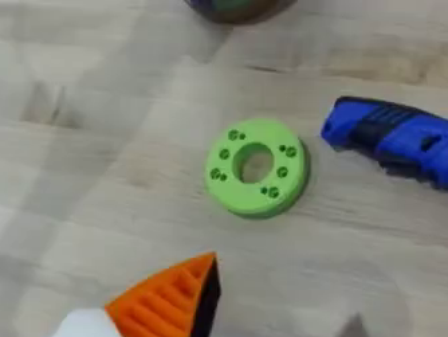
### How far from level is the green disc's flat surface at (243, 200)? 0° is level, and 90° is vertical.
0°

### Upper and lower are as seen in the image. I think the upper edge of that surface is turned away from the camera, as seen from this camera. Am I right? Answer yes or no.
yes

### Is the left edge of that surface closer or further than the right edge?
further

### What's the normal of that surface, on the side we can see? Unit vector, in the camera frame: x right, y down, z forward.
x=-0.39, y=-0.38, z=-0.84

